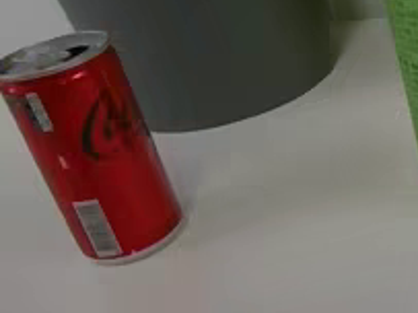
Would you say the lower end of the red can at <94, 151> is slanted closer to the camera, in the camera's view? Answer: no
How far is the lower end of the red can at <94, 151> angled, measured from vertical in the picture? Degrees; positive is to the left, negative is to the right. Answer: -22
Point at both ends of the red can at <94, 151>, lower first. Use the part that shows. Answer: <137, 257> and <48, 40>
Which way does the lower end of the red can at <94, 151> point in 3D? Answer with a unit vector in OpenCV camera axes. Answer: x=0.29, y=0.89, z=0.35
